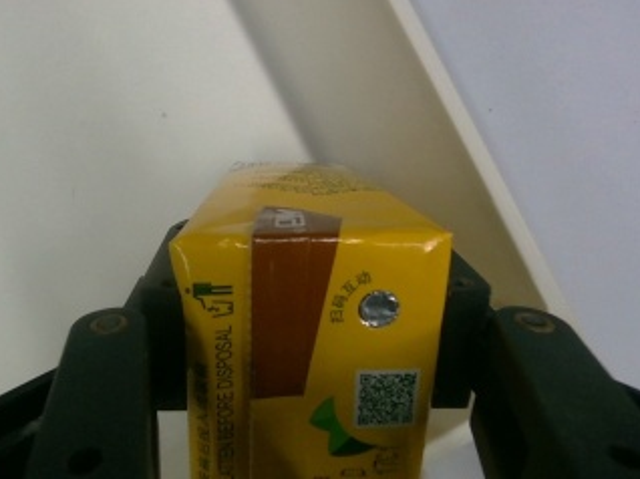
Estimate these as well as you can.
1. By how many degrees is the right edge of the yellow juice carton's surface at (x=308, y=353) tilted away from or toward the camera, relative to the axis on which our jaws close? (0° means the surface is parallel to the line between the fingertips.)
Toward by 1°.
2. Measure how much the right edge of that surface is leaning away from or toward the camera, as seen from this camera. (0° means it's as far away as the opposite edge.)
Away by 4°.
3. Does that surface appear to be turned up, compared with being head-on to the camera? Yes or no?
No.
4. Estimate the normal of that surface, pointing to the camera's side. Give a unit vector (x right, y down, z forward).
x=0.10, y=0.24, z=-0.97
